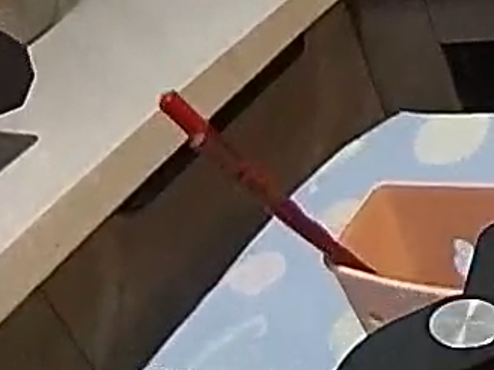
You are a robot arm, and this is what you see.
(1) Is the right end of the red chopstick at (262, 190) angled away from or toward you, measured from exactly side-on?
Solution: away
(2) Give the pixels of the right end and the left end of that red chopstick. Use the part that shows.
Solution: (367, 277) and (161, 97)
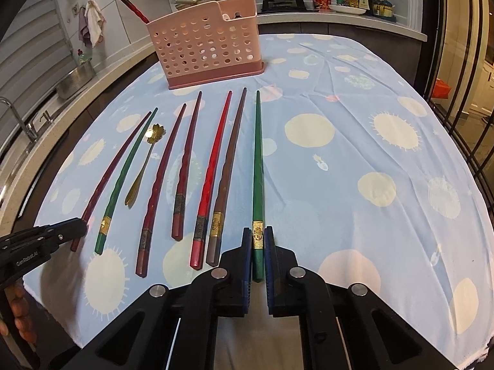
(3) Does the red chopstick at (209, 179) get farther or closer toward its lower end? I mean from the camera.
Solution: closer
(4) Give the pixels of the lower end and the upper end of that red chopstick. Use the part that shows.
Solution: (195, 269) and (231, 91)
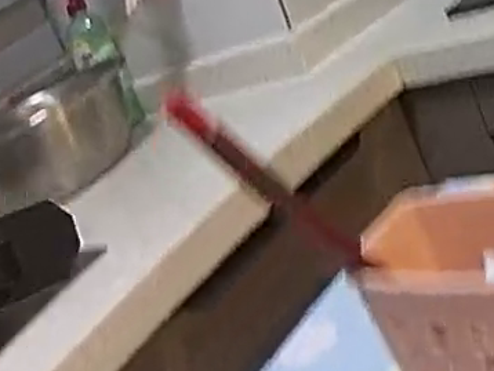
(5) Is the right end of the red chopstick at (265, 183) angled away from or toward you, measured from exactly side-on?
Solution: away
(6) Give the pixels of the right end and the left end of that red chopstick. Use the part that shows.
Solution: (365, 267) and (168, 95)
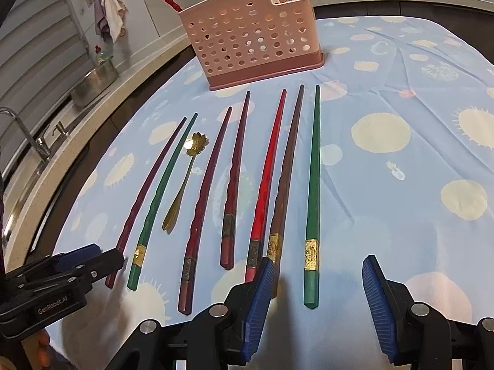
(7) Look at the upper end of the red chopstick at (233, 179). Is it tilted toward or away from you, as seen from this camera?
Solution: away
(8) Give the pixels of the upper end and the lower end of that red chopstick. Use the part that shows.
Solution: (249, 91) and (226, 269)
